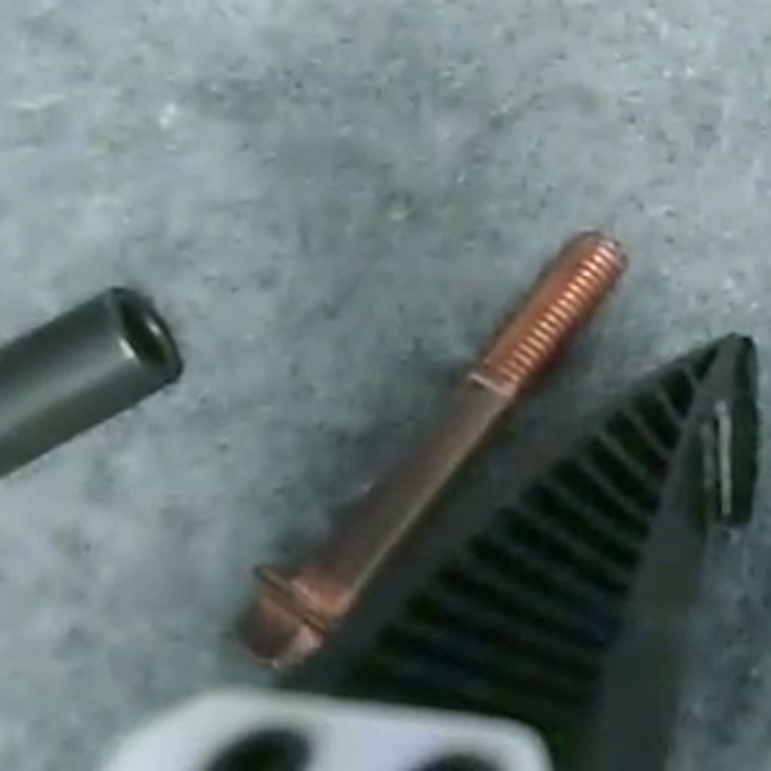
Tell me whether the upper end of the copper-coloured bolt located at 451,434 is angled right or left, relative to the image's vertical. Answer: right
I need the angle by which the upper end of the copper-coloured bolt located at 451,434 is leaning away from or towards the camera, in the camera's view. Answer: 3° away from the camera
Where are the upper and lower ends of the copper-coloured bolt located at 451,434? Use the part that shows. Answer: 610,239 and 266,662
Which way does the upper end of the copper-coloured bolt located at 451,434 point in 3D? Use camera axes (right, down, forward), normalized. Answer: (0.63, -0.78, 0.05)
